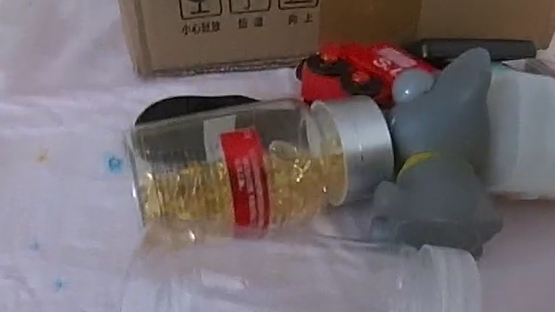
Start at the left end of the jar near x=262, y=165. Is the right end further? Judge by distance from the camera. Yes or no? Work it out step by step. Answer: Ends: right x=391, y=142; left x=133, y=191
Axis, left to right (right, down, forward): x=0.95, y=-0.18, z=0.26
Result: yes
